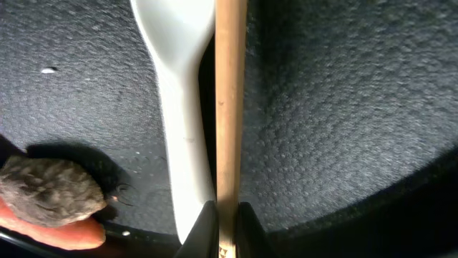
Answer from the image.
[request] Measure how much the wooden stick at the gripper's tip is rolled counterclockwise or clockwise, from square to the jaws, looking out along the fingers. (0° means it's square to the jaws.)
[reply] 0 deg
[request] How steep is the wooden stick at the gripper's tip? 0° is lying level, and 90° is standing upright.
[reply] 10 deg
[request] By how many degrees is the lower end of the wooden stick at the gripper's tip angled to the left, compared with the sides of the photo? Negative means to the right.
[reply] 1
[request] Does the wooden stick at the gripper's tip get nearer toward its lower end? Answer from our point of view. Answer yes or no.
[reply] no
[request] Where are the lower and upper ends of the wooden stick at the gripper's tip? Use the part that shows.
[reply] (227, 257) and (230, 0)
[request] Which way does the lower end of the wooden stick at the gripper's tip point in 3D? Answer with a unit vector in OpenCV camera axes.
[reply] [-0.01, 0.92, 0.38]
